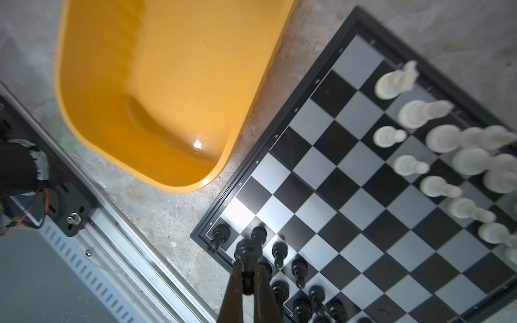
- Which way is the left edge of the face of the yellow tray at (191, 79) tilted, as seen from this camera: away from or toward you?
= Away
